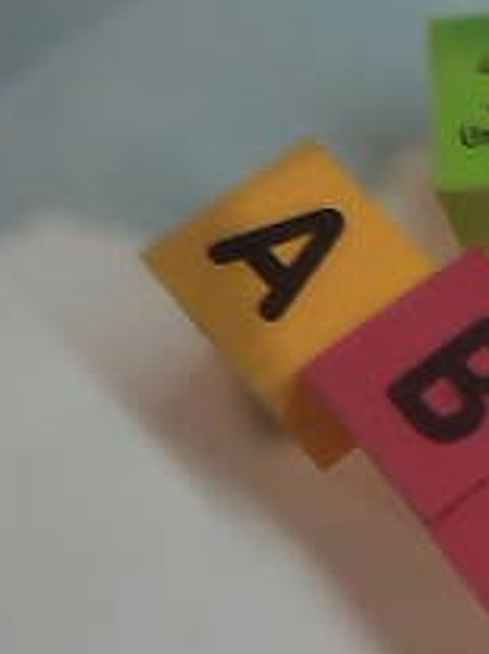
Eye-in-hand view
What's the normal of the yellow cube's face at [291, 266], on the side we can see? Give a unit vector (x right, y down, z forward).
[-0.32, -0.42, -0.85]

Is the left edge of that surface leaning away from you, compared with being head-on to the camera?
yes

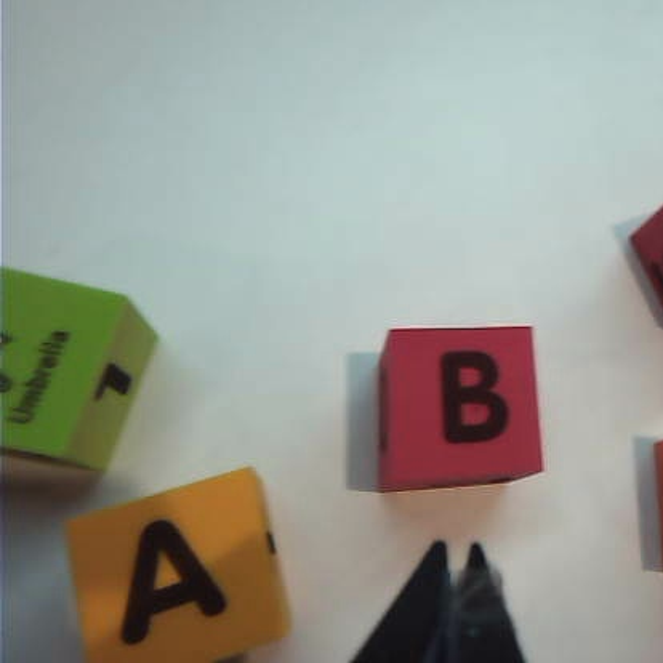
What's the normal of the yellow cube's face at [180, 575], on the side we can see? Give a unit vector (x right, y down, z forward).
[0.01, -0.26, -0.96]

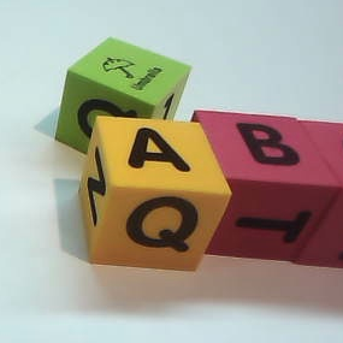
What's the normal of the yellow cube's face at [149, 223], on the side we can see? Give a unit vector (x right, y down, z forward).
[0.17, 0.65, -0.74]

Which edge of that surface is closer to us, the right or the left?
left

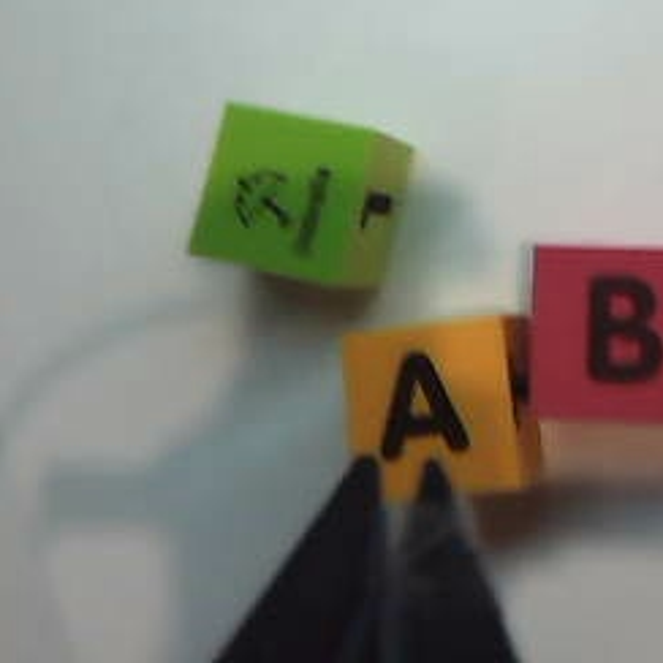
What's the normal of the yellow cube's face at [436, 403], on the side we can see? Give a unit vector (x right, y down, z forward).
[-0.33, -0.01, -0.94]

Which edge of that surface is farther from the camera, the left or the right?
left

